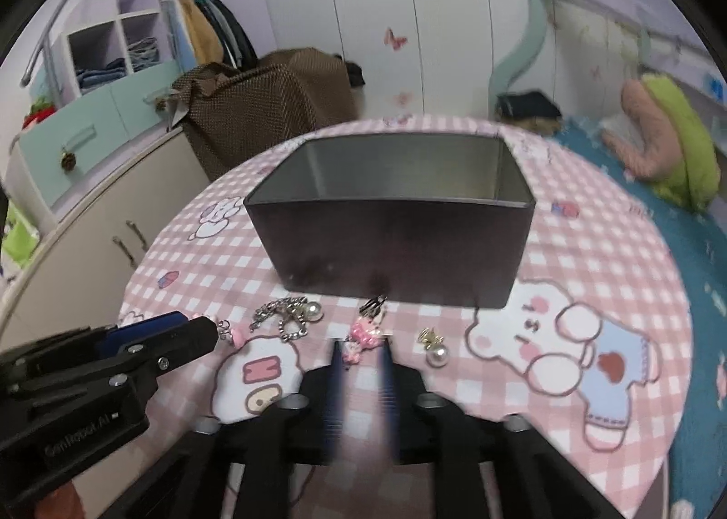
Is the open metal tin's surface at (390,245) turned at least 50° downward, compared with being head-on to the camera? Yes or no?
no
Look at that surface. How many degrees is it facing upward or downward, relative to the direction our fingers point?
downward by 34°
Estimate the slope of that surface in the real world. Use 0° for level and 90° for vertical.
89°
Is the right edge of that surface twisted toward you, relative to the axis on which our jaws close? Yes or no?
yes
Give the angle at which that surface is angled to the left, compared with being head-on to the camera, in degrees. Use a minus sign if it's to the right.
12
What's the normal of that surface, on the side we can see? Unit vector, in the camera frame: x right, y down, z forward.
[-0.23, 0.68, -0.70]
